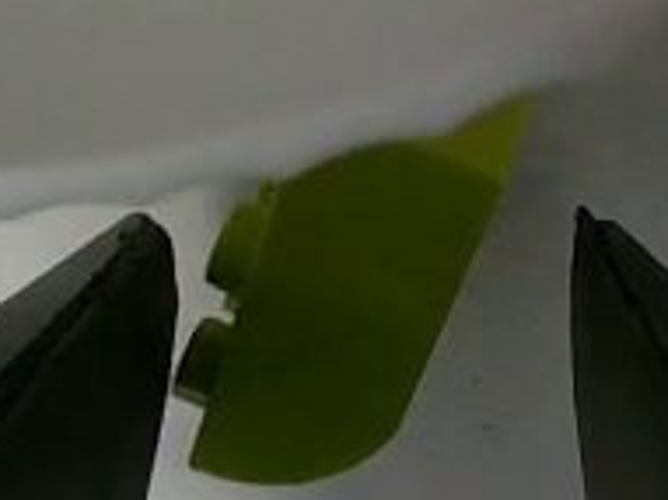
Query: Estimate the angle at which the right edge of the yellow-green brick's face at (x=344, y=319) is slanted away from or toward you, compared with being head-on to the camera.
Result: 6 degrees toward me.
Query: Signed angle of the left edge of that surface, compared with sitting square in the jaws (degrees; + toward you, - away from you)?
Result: -2
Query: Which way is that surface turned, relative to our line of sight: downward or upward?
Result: Downward.
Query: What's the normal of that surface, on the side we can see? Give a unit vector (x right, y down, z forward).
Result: (-0.10, 0.48, -0.87)
